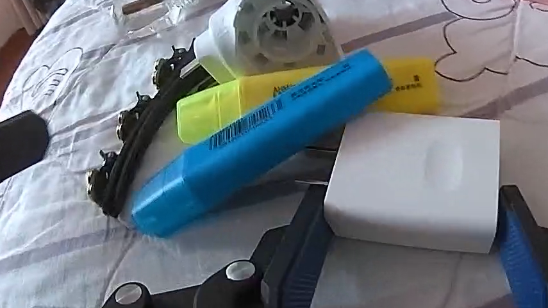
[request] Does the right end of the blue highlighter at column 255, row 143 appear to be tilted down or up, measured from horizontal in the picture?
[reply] Up
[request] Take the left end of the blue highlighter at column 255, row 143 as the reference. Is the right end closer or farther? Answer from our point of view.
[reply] Closer
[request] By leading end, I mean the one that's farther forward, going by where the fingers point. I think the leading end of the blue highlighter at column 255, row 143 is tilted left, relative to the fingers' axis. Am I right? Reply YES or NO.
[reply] NO
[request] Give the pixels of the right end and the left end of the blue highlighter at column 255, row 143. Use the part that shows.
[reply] column 381, row 64 and column 134, row 224
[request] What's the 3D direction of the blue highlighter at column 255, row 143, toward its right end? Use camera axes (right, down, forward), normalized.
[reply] (0.83, -0.52, -0.19)
